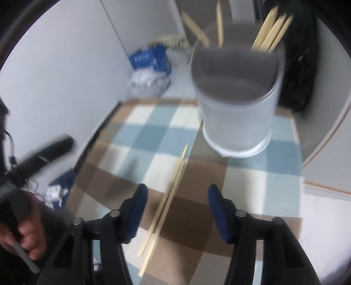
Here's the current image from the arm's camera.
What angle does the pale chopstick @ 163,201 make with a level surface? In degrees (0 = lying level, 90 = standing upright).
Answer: 1°
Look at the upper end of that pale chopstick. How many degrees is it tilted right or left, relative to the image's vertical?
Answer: right by 24°
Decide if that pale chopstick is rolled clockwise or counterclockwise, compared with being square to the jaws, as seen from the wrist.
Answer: clockwise
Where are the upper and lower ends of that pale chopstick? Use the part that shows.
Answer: 188,144 and 139,256
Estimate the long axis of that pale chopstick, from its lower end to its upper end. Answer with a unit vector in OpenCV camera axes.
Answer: x=0.38, y=-0.79, z=0.49
